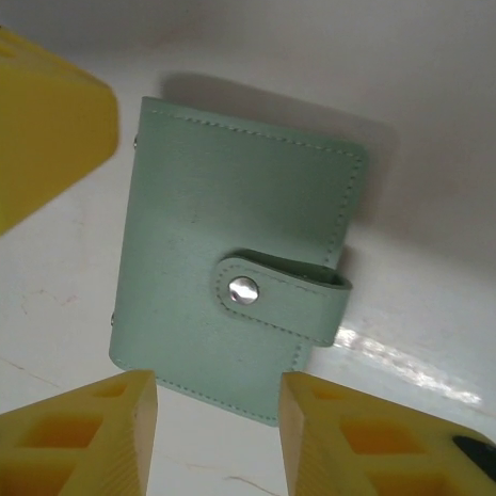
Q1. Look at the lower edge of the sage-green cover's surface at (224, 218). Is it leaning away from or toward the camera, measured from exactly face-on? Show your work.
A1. Normal (right, down, forward): (-0.22, 0.25, -0.94)
Result: Away

